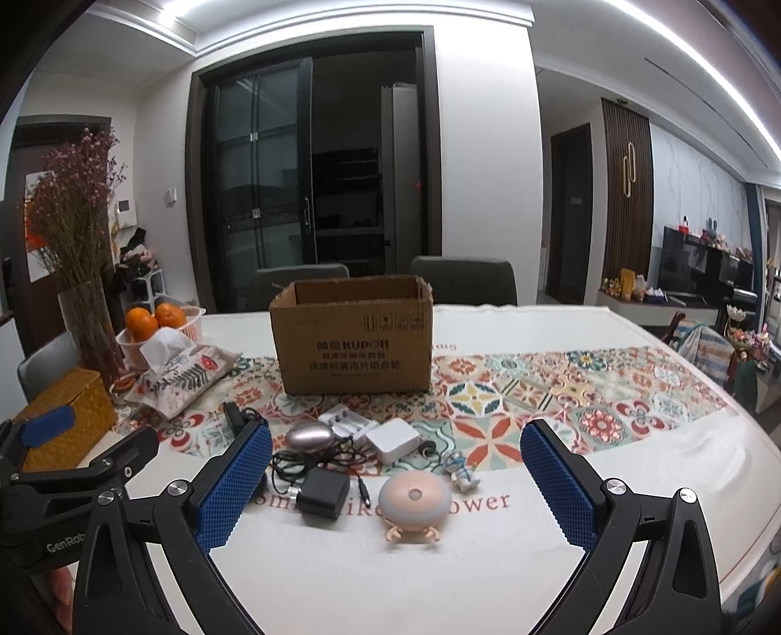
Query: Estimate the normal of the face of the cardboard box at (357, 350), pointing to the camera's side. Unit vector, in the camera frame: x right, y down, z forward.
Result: x=0.03, y=0.38, z=-0.93
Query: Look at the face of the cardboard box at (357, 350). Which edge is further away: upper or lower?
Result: The lower edge.
